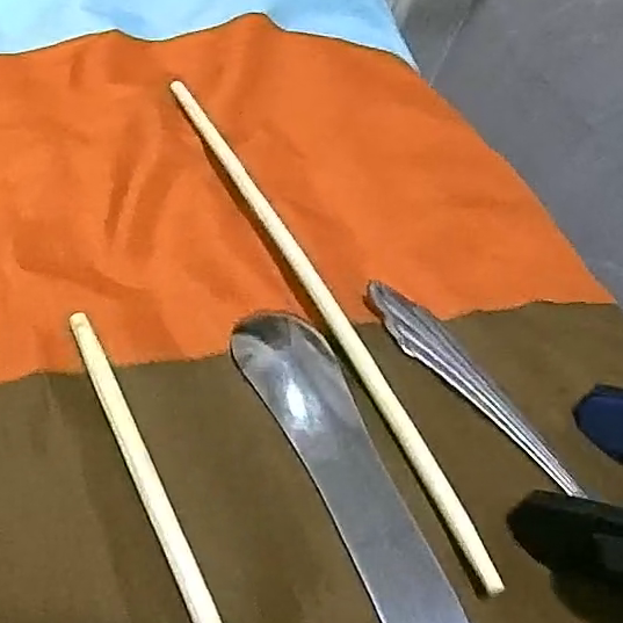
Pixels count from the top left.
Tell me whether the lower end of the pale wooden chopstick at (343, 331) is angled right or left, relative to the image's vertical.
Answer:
Right
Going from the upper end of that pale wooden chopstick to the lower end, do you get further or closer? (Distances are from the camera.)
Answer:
Closer
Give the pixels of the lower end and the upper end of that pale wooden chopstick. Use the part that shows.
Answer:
(496, 594) and (171, 82)
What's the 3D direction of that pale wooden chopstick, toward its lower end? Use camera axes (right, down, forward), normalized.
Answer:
x=0.45, y=0.73, z=-0.51
